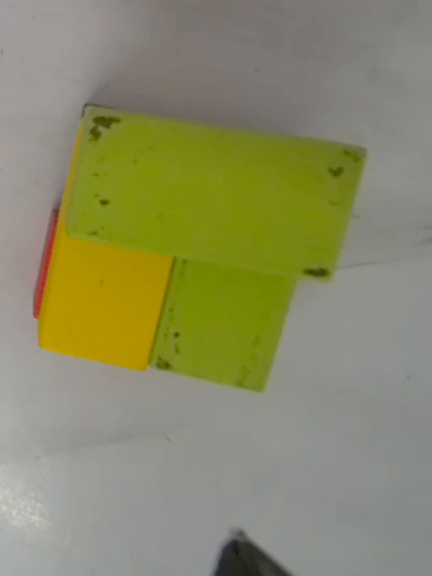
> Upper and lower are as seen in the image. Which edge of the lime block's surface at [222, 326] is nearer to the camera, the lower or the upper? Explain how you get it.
Normal (right, down, forward): x=0.25, y=0.30, z=-0.92
Result: Upper
